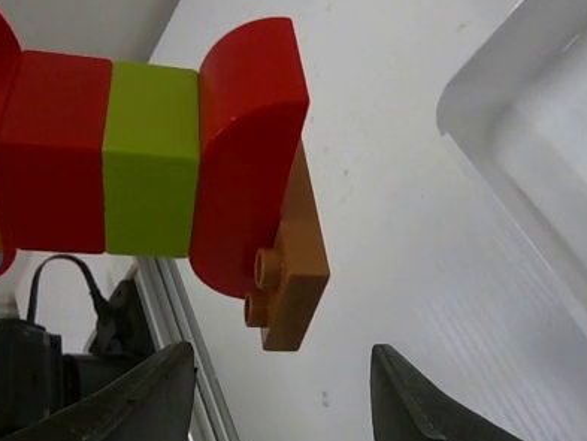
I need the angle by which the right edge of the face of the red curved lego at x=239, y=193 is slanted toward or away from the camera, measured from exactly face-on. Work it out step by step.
Normal (right, down, forward): (0.12, 0.68, -0.72)
Result: 4 degrees away
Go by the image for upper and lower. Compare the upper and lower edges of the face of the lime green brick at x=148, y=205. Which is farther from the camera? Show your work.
Normal (right, down, forward): (0.13, 0.68, -0.72)
Result: Lower
